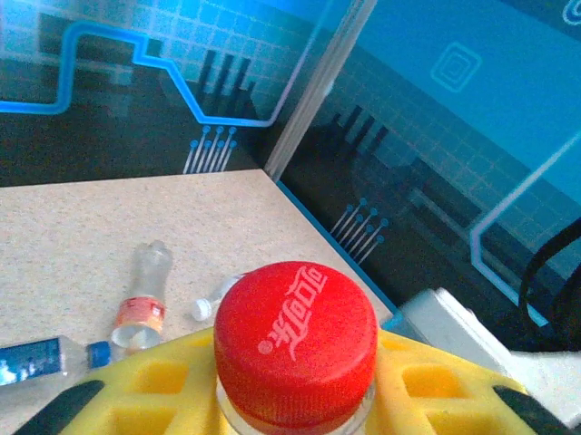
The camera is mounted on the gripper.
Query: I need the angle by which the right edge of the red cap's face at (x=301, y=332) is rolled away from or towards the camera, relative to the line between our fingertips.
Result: 4° away from the camera
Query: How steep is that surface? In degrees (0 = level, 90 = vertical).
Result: 24°
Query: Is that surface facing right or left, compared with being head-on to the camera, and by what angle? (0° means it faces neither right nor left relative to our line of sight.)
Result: 5° right
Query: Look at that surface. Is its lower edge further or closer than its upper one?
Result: Closer
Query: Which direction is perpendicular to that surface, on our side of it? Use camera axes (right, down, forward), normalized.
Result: x=0.05, y=-0.78, z=-0.62
